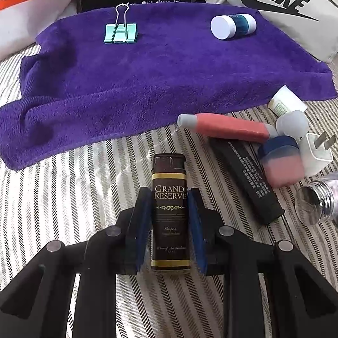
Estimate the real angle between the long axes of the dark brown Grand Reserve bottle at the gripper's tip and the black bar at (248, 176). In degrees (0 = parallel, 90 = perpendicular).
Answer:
24°
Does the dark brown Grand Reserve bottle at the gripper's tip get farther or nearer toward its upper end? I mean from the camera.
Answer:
farther
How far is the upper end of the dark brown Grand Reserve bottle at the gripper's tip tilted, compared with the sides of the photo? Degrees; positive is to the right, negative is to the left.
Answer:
-1
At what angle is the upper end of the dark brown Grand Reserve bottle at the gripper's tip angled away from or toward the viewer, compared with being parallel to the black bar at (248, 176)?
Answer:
0°
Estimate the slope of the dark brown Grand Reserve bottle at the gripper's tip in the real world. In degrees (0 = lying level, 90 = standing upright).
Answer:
0°
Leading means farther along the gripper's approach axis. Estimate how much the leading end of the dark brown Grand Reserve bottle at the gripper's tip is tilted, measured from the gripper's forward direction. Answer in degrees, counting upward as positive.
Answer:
43
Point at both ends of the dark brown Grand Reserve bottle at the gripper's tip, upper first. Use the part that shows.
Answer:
(168, 153) and (171, 272)
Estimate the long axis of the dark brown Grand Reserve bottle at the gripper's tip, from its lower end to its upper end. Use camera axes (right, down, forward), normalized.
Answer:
(-0.02, -0.91, 0.41)
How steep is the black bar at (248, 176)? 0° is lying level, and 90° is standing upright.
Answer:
2°
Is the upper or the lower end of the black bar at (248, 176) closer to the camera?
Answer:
the lower end
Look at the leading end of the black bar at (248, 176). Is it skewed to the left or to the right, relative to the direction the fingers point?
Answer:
to the left
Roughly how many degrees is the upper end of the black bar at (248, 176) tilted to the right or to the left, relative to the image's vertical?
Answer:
34° to the left
